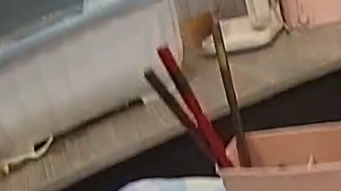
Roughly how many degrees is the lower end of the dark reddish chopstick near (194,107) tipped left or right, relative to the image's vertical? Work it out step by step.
Ends: lower (229,168); upper (161,46)
Result: Right by 29°.
